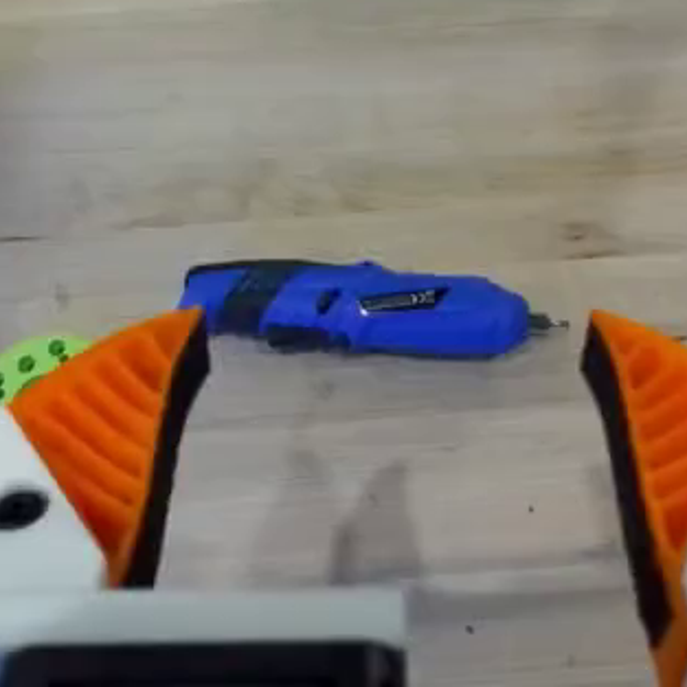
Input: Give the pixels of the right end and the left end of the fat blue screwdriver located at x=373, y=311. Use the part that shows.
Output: x=564, y=328 and x=181, y=295
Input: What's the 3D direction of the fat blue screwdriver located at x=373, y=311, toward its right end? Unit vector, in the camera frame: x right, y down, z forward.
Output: x=0.99, y=0.09, z=-0.14
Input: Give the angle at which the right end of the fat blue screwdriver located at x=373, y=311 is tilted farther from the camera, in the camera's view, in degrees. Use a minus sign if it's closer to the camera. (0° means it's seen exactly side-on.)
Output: -6
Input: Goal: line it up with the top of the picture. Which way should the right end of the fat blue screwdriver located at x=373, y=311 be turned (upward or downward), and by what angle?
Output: Turn it up by 5 deg
